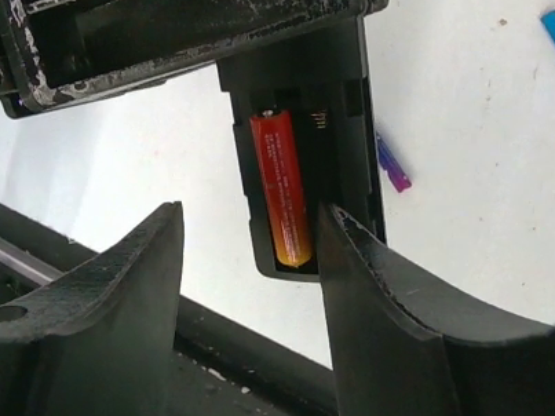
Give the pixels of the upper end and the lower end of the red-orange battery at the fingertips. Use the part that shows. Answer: (265, 112) and (299, 266)
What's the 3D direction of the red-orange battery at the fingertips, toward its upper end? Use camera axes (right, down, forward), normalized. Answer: x=-0.20, y=-0.92, z=-0.35
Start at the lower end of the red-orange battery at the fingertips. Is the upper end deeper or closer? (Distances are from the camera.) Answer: Closer
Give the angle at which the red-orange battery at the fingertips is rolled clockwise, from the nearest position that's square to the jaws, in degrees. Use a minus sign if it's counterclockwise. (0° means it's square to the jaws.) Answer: -15
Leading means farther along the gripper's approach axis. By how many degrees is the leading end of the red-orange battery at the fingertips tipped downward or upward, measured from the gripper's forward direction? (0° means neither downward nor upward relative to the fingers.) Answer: Up by 54°
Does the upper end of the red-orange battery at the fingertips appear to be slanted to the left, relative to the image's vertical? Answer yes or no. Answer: Yes
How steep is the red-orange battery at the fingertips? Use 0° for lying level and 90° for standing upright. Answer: 20°
